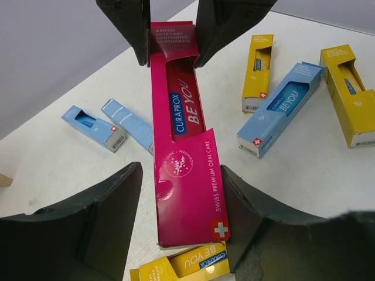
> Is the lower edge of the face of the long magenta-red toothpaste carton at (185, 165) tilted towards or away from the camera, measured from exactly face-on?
Towards
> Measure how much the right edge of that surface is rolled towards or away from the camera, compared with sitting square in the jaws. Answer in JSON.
{"direction": "towards", "degrees": 1}
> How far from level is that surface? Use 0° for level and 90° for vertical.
18 degrees
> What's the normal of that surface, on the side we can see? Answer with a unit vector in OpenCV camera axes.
x=-0.02, y=-0.47, z=-0.88
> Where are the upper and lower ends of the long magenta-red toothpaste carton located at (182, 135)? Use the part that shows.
(166, 21) and (197, 244)
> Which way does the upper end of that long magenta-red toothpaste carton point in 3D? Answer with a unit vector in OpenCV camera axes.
x=-0.13, y=-0.86, z=0.50
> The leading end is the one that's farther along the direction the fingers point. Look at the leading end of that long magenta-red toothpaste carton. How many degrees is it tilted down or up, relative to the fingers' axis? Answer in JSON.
{"direction": "up", "degrees": 10}
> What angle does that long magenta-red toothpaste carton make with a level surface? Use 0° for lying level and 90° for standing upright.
8 degrees
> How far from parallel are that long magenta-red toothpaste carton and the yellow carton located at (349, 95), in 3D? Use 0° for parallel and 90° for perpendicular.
17 degrees
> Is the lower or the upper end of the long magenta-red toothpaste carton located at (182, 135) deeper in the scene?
Upper
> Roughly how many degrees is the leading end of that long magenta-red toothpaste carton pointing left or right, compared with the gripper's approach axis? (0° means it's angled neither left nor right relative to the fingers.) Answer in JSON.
{"direction": "left", "degrees": 8}
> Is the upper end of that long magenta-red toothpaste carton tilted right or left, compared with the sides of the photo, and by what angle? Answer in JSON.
{"direction": "left", "degrees": 8}
